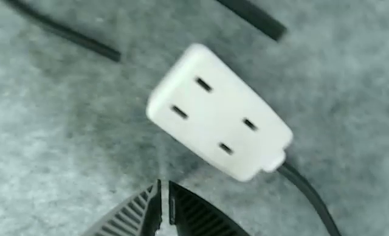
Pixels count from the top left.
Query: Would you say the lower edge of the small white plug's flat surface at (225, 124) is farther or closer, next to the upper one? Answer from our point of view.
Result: Farther
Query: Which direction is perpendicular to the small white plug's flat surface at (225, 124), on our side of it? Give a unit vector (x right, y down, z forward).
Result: (-0.01, 0.40, -0.92)
